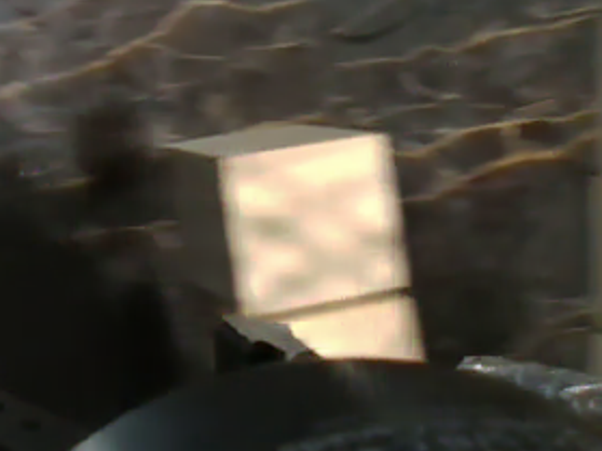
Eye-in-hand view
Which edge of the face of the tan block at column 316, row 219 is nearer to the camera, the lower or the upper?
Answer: upper
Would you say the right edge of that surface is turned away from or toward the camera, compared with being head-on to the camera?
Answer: away
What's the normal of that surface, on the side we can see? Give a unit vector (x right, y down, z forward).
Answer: (0.47, 0.13, -0.87)
